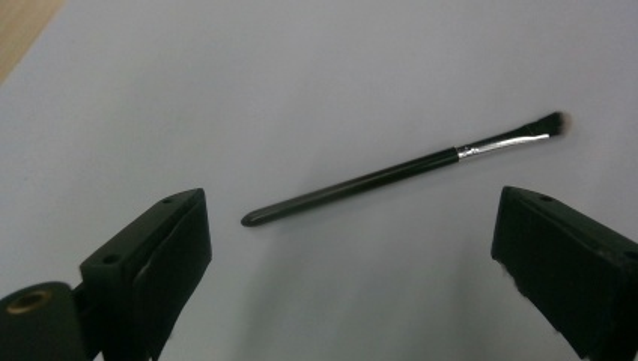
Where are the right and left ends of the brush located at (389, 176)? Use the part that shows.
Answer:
(569, 120) and (241, 221)
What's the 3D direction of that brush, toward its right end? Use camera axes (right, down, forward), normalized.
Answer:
(0.95, -0.30, -0.06)
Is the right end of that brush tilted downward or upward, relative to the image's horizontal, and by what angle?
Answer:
17° upward
